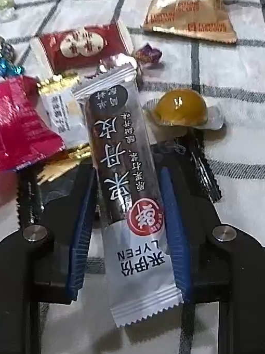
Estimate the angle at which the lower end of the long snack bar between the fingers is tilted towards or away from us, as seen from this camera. 30° towards
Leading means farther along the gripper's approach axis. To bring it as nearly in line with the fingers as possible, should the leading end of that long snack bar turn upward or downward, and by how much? turn it 30° down
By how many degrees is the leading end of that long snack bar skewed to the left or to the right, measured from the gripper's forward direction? 9° left
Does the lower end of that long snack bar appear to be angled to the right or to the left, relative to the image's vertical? right
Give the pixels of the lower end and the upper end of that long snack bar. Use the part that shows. (147, 323) and (107, 63)
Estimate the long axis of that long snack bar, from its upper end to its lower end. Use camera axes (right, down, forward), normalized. [0.15, 0.87, -0.47]
